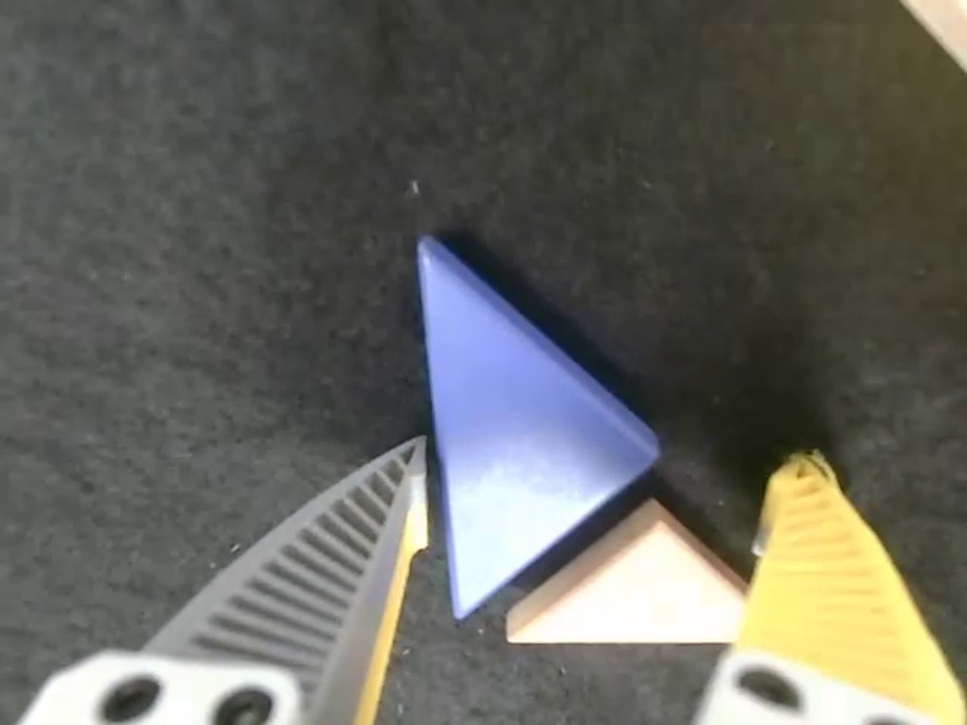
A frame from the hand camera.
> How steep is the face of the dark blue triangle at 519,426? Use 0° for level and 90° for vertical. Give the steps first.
Normal (right, down, forward): (-0.05, 0.36, -0.93)
Up: (-0.06, 0.39, -0.92)
Result: 2°
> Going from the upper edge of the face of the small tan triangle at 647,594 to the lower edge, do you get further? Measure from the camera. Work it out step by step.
Normal (right, down, forward): (-0.01, 0.42, -0.91)
Result: Yep
